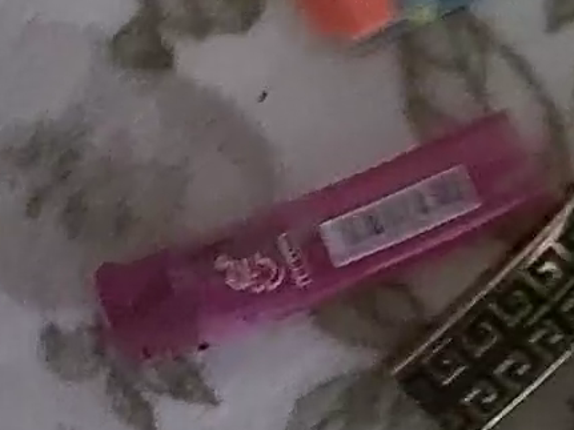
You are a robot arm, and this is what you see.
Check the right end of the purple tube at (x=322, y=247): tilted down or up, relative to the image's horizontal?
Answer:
Up
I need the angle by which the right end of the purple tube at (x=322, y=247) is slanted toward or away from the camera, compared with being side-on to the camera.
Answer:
6° toward
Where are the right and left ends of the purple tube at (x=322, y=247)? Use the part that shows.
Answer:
(x=533, y=146) and (x=104, y=329)
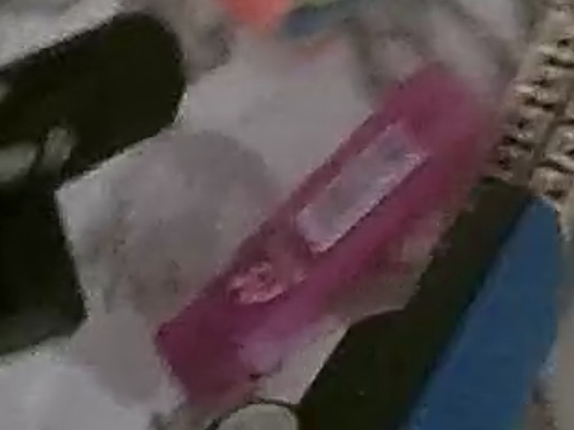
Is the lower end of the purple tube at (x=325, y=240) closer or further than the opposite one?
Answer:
Further
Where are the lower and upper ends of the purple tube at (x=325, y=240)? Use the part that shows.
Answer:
(x=181, y=389) and (x=474, y=93)
